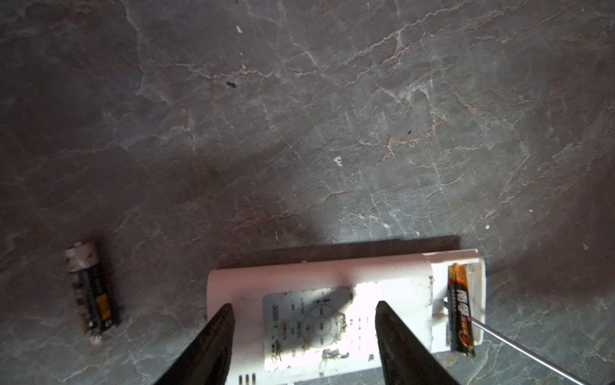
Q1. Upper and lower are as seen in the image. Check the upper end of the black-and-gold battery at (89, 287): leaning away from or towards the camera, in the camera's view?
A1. towards

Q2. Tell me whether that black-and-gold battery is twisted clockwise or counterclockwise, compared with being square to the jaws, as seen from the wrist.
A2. counterclockwise

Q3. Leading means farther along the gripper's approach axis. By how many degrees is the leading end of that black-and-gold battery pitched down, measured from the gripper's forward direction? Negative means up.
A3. -69

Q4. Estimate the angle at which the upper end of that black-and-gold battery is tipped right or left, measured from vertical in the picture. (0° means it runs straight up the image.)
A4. 16° left

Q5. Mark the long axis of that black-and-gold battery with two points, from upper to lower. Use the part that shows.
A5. (76, 243) and (102, 332)

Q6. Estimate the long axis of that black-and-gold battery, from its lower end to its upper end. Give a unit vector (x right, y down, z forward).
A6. x=-0.20, y=-0.97, z=-0.10

